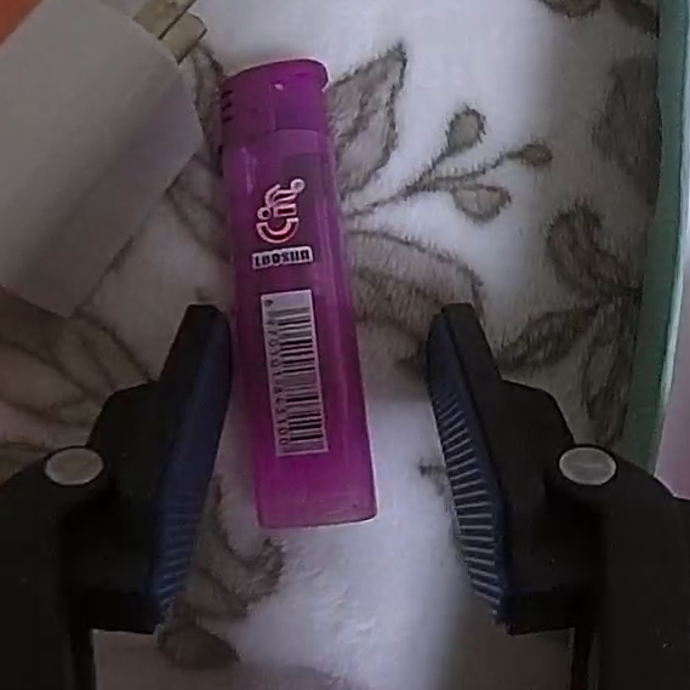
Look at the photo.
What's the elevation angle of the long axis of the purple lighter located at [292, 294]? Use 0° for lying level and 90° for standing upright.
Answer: 1°
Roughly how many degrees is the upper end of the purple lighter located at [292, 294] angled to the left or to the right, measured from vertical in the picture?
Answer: to the left by 7°
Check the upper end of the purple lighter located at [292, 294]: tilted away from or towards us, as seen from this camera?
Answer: away from us
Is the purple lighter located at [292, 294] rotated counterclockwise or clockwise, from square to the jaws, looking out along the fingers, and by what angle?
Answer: counterclockwise by 9°
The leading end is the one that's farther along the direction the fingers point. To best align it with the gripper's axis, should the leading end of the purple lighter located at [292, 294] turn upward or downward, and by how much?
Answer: turn it downward by 53°
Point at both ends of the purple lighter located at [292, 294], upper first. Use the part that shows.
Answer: [267, 62] and [321, 525]
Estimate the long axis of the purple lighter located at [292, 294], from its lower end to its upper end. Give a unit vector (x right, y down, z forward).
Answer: x=-0.13, y=-0.99, z=0.09
